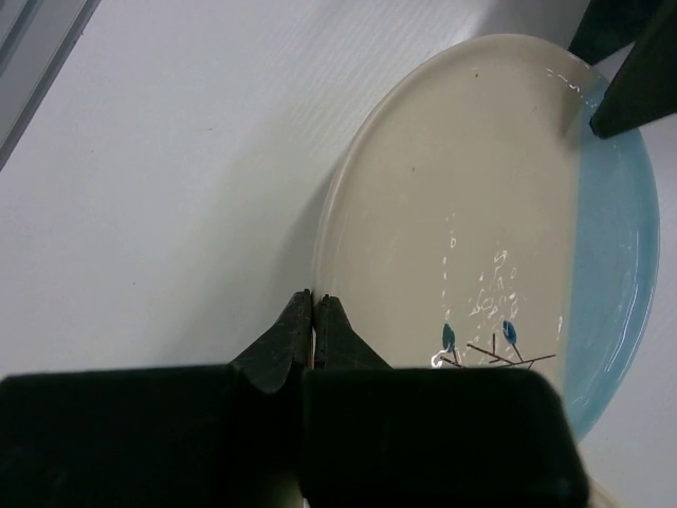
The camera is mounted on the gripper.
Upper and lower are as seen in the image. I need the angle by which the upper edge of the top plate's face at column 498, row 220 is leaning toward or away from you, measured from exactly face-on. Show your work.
Normal (right, down, forward): x=0.40, y=0.08, z=-0.91
Result: 1° toward.
